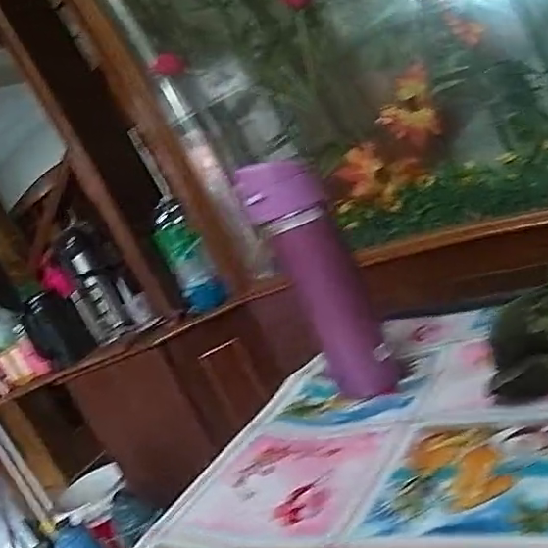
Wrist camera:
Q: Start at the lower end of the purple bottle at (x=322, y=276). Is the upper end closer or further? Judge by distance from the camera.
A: Closer.
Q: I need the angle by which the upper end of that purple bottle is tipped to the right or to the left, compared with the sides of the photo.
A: Left by 26°.
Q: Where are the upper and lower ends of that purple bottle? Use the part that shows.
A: (x=259, y=158) and (x=378, y=398)
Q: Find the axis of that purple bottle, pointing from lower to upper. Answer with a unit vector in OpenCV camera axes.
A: (-0.44, -0.89, -0.12)
